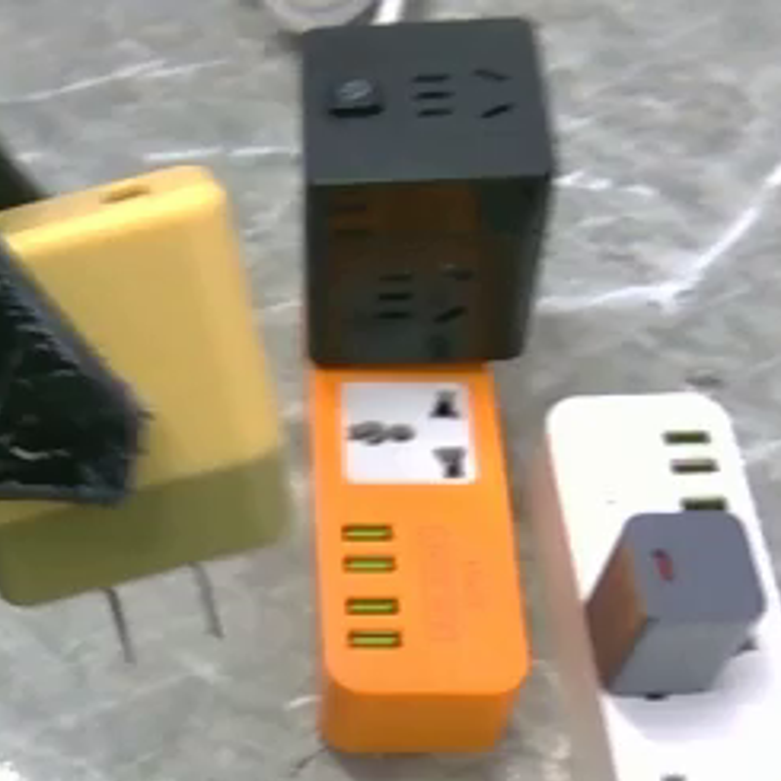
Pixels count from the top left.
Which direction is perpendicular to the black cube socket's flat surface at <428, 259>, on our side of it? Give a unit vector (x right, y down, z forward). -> (0.08, 0.73, -0.68)
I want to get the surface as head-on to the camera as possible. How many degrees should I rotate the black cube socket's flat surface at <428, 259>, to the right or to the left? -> turn it 7 degrees to the left
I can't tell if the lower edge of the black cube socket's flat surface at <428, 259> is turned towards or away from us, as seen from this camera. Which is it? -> away from us
